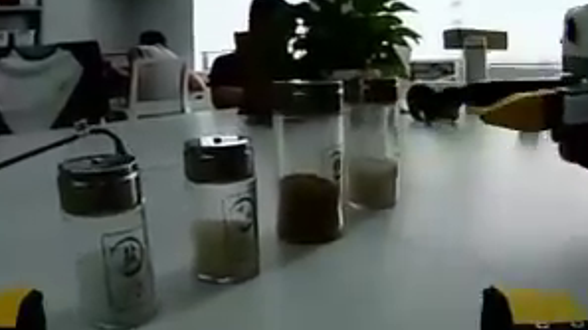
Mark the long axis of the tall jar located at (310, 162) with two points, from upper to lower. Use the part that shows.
(307, 80) and (312, 243)

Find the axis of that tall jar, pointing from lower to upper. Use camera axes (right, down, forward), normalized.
x=-0.04, y=-0.98, z=-0.21

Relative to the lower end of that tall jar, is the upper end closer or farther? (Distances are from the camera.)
closer

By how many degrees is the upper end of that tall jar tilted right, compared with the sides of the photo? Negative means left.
-2

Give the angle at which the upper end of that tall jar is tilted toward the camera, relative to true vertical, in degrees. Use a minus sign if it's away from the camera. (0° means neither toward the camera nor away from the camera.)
0

